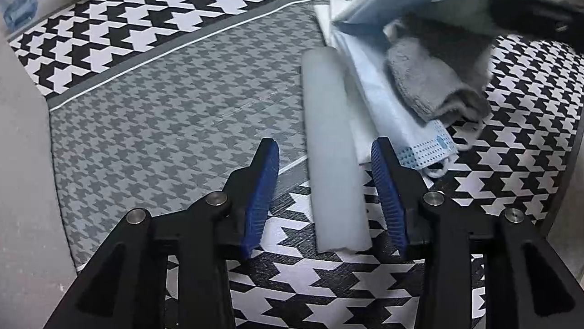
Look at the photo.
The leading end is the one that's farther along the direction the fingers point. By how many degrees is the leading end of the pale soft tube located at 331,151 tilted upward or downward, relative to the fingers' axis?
40° up
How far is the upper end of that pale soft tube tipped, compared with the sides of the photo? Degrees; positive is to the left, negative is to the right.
7
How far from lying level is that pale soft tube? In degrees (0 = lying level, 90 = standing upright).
5°
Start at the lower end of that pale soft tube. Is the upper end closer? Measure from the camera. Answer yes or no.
no
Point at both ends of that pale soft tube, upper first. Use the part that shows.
319,48 and 344,252
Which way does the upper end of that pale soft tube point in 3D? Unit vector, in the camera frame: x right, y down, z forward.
[-0.05, -0.96, 0.28]
